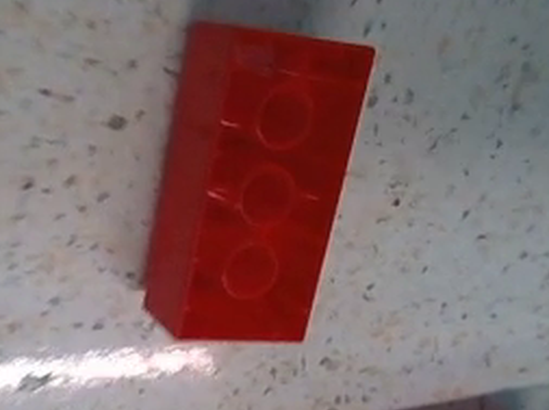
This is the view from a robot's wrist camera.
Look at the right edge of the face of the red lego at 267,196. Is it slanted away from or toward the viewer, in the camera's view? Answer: Away from the viewer.
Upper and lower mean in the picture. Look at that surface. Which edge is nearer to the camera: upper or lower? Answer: The upper edge.
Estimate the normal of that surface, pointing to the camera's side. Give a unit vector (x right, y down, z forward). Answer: x=0.48, y=0.27, z=-0.84
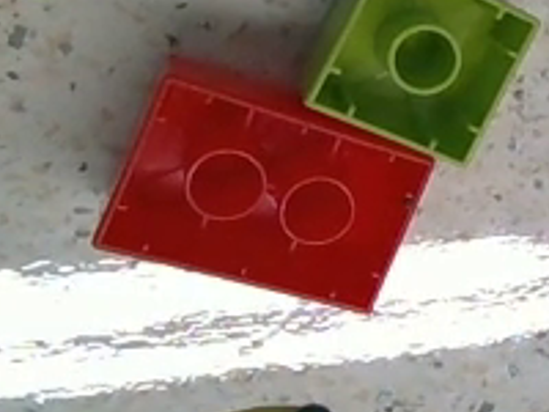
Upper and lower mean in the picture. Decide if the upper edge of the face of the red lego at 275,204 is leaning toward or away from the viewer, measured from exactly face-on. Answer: Toward the viewer.
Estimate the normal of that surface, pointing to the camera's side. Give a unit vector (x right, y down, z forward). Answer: x=0.01, y=0.27, z=-0.96
